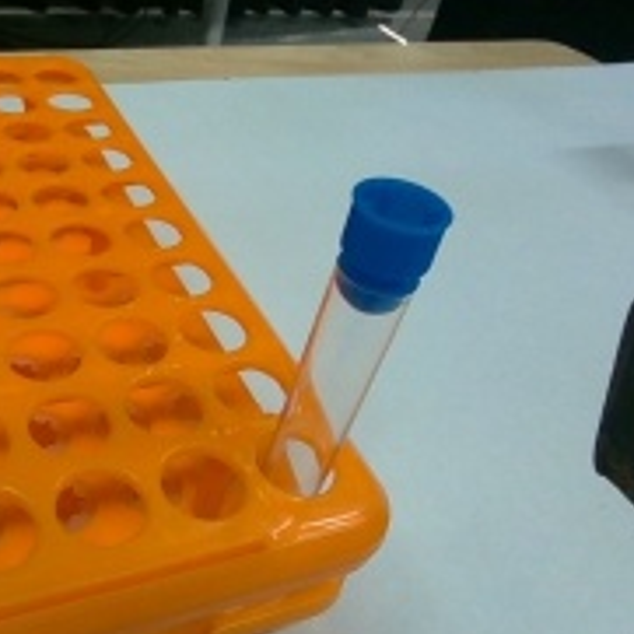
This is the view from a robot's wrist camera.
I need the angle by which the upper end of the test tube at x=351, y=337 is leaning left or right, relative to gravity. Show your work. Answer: Ends: upper x=415, y=184; lower x=288, y=487
Axis, lower to upper (right, down, forward): [0.27, -0.73, -0.63]
Up: [0.26, -0.76, -0.60]
Result: Right by 1 degree.
